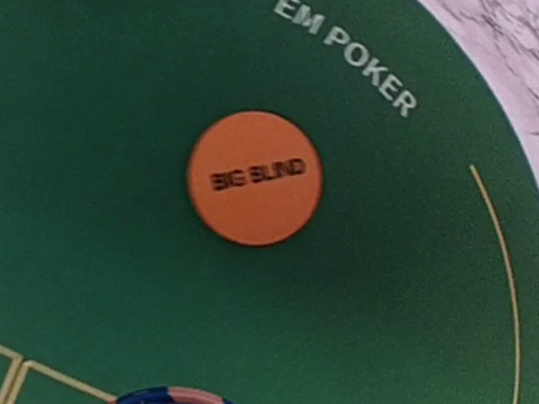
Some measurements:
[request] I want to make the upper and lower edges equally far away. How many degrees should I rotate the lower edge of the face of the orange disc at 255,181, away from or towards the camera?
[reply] Turn it away from the camera by 6°.
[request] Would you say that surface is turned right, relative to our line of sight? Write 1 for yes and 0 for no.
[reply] 1
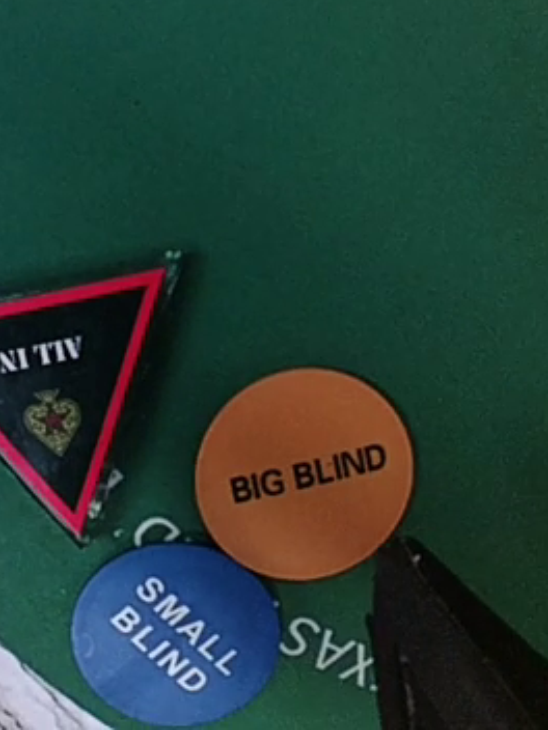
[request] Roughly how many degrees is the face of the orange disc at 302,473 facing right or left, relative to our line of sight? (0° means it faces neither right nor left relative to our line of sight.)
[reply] Right by 6°.
